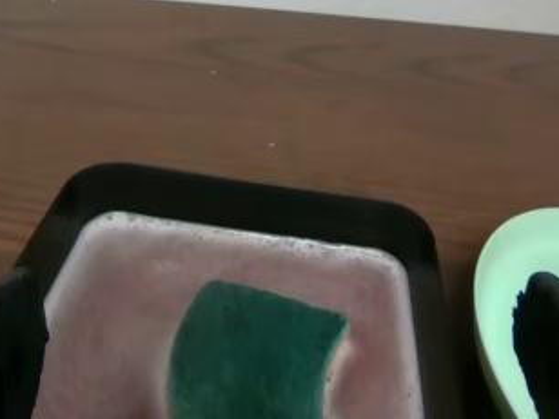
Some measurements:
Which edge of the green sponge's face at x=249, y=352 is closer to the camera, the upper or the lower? lower
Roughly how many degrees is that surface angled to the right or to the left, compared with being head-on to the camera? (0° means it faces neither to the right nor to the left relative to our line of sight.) 1° right
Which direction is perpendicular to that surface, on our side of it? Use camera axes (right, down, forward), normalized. (0.06, -0.64, -0.77)
